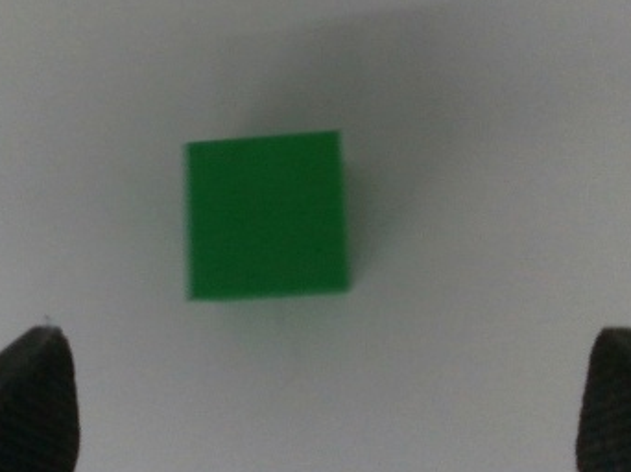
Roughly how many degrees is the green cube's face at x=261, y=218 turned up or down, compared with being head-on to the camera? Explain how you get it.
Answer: Normal (right, down, forward): (-0.07, -0.02, -1.00)
Result: up by 2°
